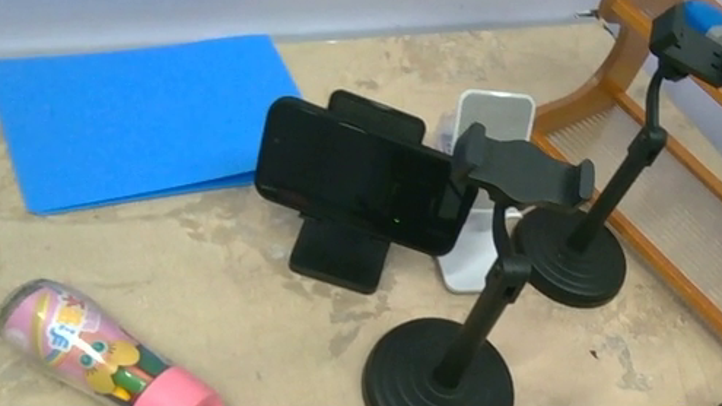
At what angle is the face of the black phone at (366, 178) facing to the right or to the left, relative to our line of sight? 8 degrees left.
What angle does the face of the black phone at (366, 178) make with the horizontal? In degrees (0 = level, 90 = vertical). 69 degrees.
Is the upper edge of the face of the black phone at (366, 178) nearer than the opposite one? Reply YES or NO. YES
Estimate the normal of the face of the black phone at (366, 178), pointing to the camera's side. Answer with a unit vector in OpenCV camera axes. x=-0.14, y=0.39, z=-0.91
